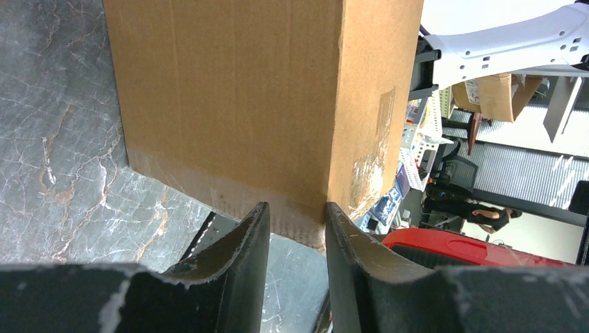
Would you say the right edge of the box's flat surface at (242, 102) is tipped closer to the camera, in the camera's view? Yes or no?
yes
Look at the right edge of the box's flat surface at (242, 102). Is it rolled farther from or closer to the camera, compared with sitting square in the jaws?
closer
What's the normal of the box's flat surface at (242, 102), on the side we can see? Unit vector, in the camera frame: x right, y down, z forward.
(-0.60, 0.25, -0.76)
